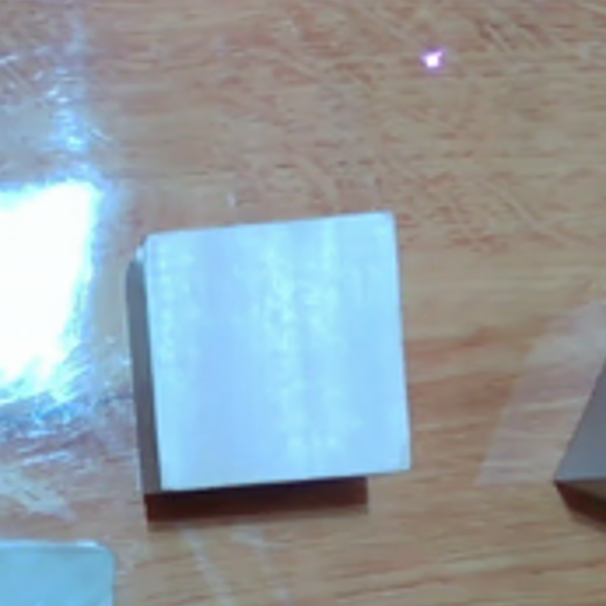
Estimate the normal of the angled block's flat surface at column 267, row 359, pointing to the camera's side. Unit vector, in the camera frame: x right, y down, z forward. (0.17, -0.13, -0.98)
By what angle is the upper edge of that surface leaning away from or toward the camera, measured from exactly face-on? Away from the camera by 6 degrees.
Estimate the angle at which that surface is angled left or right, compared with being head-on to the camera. Right by 9 degrees.
